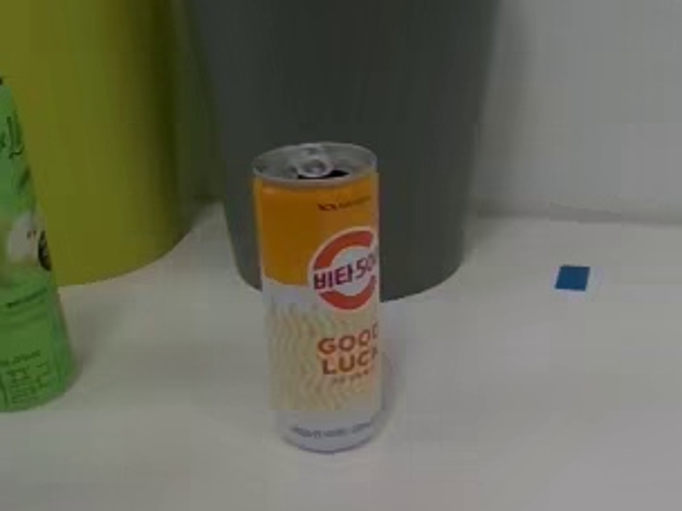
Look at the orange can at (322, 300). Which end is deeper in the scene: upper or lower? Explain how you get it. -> Ends: upper (312, 143); lower (333, 450)
Axis, lower to upper (right, down, forward): [-0.05, -0.92, -0.40]
Result: lower
